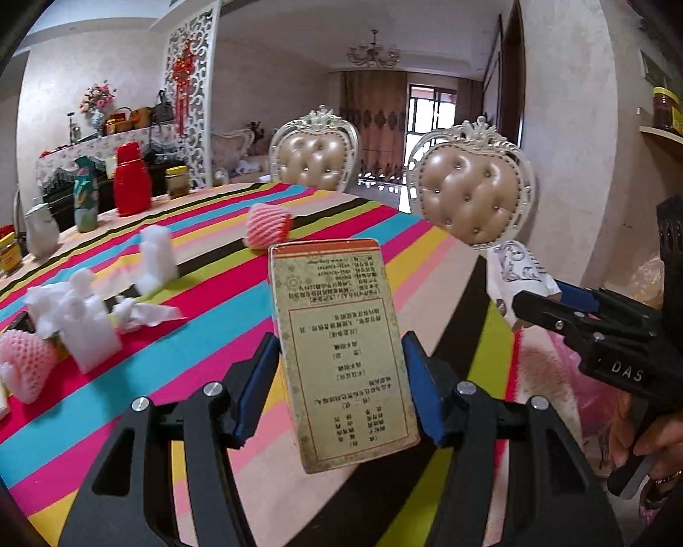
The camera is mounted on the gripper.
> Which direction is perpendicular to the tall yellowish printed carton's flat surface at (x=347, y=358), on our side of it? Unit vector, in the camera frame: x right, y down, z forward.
[0.26, -0.28, -0.92]
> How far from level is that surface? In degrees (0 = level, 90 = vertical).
44°
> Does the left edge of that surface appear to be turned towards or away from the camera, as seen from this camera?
Towards
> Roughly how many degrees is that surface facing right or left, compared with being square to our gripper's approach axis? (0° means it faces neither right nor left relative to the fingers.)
17° right
